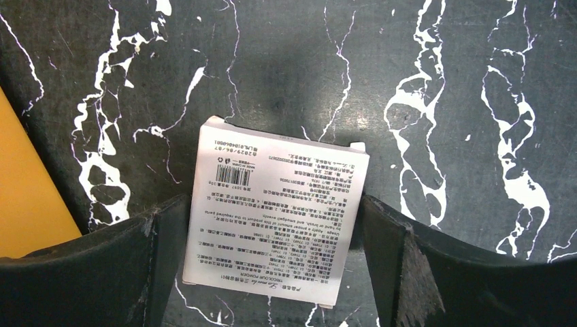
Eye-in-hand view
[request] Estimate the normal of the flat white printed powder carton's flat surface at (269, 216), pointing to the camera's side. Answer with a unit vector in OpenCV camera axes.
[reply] (-0.01, 0.16, -0.99)
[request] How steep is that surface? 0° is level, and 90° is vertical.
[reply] 2°
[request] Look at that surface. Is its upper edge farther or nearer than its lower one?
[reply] nearer
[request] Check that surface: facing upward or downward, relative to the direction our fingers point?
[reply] upward
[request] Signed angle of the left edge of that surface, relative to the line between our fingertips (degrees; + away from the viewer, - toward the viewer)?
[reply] 1
